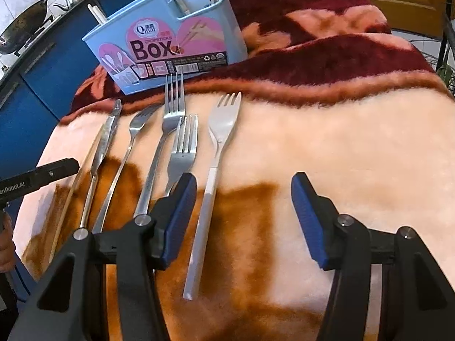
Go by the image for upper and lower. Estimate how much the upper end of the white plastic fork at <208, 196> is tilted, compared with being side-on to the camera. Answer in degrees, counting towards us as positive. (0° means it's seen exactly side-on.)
-27
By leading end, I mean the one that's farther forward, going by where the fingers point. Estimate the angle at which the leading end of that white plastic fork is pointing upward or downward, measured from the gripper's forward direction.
up by 34 degrees
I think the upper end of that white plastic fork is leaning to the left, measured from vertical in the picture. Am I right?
no
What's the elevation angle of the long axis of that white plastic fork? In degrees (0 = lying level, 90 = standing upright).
1 degree
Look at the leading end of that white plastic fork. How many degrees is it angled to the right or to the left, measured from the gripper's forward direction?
right by 7 degrees
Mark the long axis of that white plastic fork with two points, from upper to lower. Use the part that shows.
<229, 90> and <191, 300>
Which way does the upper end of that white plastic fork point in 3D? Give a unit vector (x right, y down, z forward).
[0.14, -0.87, 0.47]
